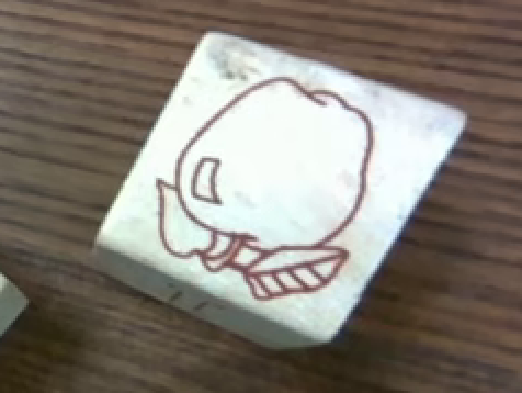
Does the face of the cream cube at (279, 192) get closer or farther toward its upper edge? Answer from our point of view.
farther
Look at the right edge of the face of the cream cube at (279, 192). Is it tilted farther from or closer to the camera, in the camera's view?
farther
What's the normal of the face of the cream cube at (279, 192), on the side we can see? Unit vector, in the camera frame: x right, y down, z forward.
x=0.18, y=-0.21, z=-0.96
